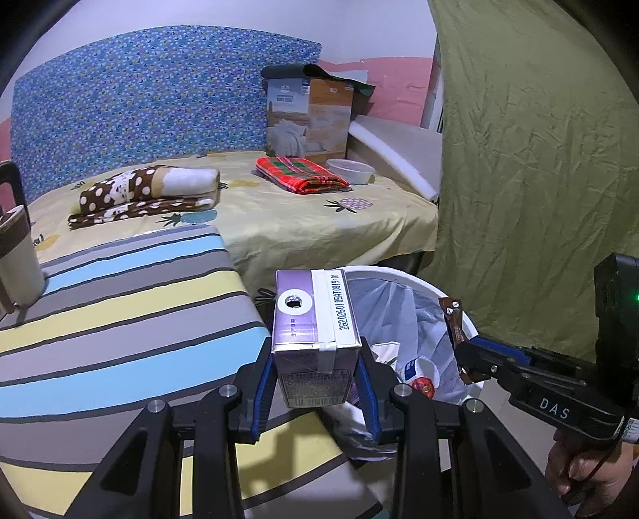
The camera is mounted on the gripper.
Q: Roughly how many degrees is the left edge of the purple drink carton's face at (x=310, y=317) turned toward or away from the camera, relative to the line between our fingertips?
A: Toward the camera by 2°
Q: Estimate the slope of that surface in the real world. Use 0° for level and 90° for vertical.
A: 9°
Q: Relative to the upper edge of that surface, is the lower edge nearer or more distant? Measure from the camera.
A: Nearer
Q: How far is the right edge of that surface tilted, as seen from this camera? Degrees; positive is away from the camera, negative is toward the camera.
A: 2
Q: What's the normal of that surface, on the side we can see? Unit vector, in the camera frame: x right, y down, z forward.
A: x=0.06, y=-0.78, z=-0.62
